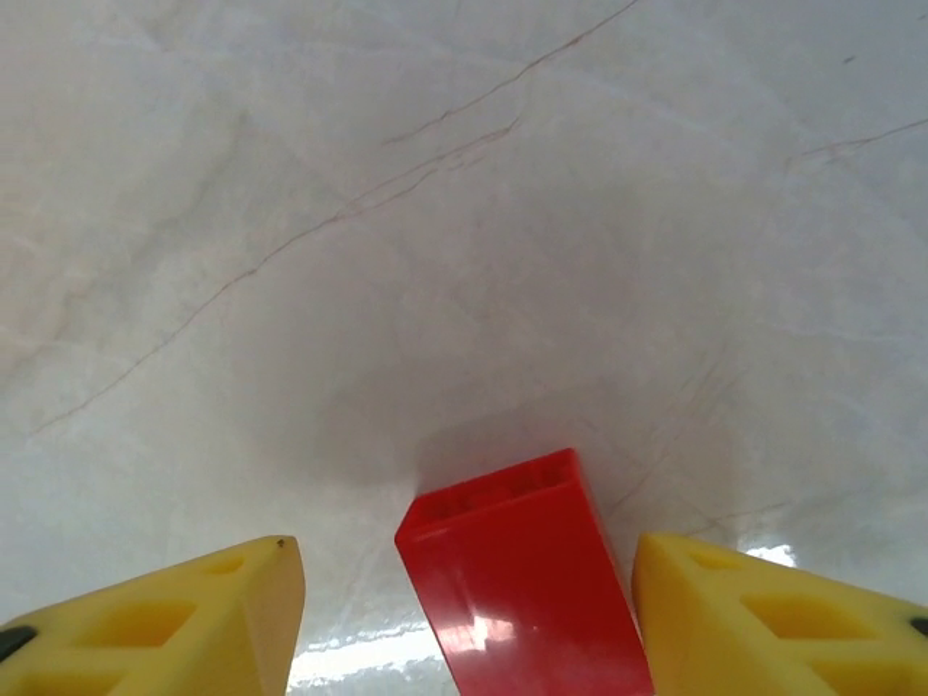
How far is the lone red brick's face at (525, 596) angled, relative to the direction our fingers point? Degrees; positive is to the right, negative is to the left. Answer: -7
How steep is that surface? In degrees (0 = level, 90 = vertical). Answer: 1°
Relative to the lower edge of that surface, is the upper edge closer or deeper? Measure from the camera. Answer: closer
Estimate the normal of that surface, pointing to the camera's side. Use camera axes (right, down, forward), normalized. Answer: x=-0.12, y=0.18, z=-0.98
